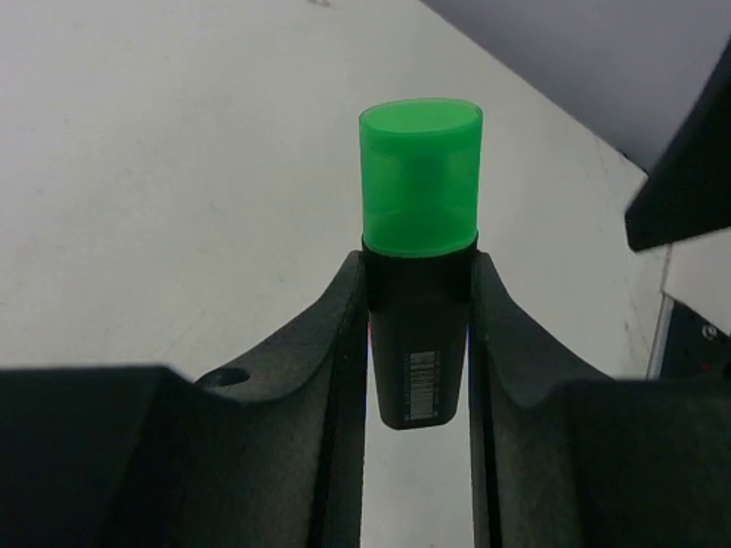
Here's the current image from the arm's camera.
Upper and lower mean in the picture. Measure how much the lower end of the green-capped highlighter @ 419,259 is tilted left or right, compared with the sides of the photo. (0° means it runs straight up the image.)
1 degree right
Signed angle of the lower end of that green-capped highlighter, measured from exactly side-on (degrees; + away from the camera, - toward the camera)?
44
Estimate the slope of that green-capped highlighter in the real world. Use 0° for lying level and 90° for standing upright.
57 degrees
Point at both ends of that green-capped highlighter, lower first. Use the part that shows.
421,428 and 417,99
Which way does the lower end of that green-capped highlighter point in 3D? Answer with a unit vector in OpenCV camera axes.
x=0.07, y=0.75, z=0.66
